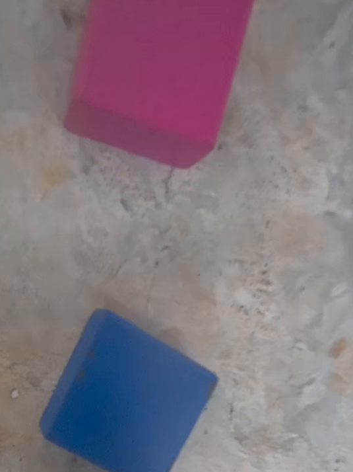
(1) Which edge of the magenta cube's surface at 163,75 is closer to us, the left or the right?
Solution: Left.
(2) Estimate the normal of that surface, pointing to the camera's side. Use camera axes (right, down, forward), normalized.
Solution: x=0.34, y=-0.07, z=-0.94
